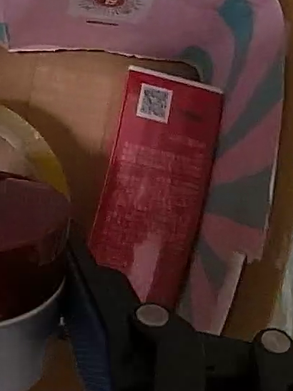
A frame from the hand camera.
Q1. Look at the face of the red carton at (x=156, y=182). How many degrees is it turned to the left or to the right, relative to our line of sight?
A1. Right by 11 deg

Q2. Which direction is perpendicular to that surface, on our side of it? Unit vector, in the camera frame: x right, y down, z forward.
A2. x=0.18, y=0.04, z=-0.98

